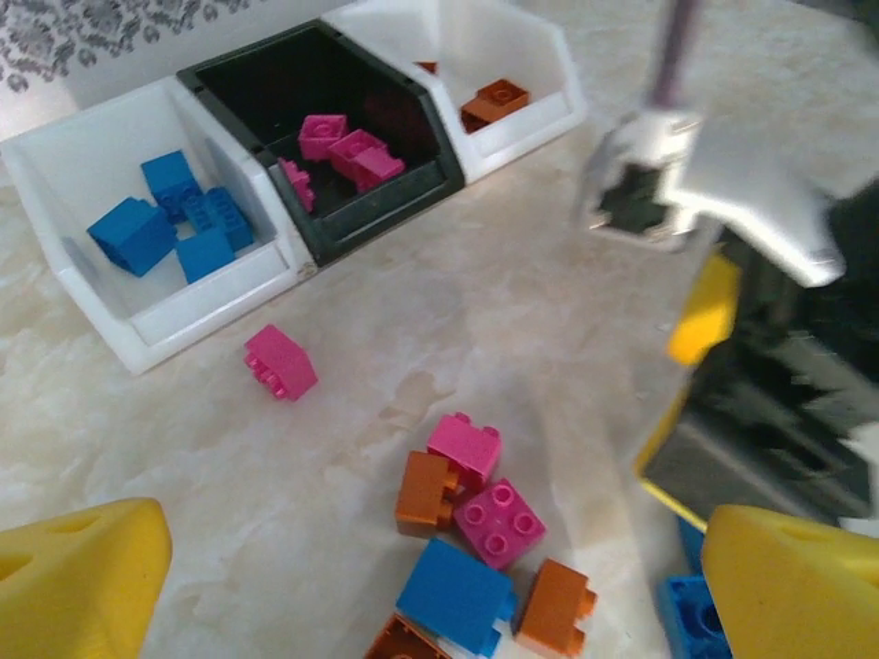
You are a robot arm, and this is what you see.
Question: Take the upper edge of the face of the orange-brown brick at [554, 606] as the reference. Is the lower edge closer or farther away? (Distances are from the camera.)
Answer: Closer.

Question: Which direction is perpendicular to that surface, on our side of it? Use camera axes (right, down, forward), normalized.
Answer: x=-0.06, y=-0.59, z=-0.80

